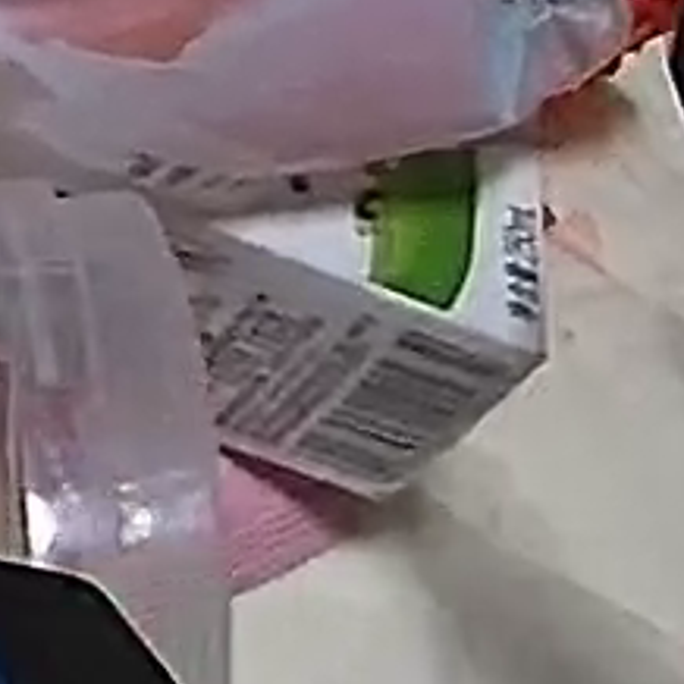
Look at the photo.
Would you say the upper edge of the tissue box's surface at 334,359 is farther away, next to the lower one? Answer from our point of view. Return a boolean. false
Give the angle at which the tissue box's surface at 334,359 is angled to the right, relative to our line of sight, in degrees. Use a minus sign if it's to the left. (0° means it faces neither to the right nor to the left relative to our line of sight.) -3
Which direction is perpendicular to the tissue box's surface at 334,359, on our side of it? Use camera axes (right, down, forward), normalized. (-0.02, 0.80, -0.59)
